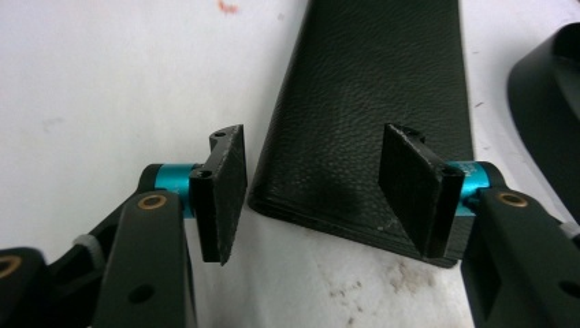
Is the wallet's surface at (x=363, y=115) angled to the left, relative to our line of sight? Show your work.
Normal (right, down, forward): [0.25, -0.39, -0.88]
Result: No

